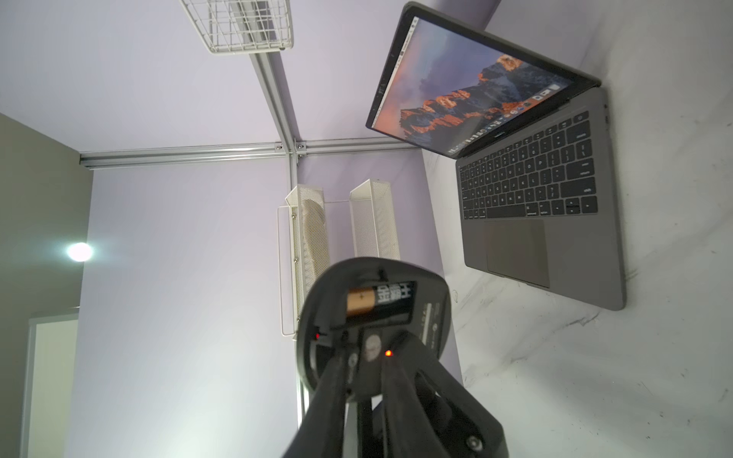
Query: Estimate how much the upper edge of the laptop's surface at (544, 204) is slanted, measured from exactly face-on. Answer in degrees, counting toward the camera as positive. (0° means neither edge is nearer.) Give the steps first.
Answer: Normal (right, down, forward): x=-0.99, y=0.11, z=-0.12
Result: 7
